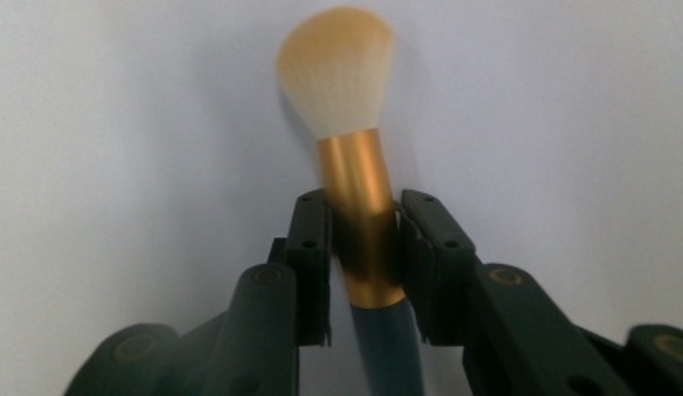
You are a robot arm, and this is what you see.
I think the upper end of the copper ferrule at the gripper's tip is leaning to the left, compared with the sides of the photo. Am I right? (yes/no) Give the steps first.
Ends: upper <348, 133>; lower <378, 307>
Result: Yes.
